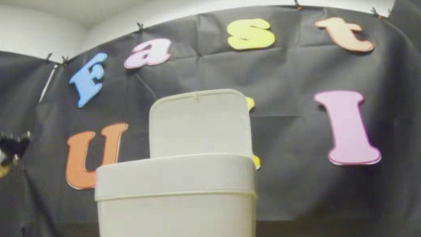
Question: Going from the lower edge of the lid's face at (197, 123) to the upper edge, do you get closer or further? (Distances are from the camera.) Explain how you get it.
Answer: Normal (right, down, forward): (-0.21, -0.35, -0.91)
Result: further

